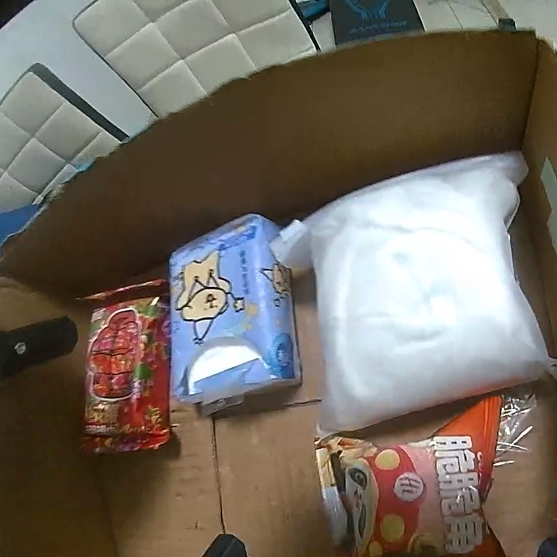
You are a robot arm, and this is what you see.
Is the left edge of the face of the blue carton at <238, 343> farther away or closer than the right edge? Farther away
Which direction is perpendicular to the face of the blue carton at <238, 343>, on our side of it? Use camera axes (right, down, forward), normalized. (-0.45, -0.23, -0.86)
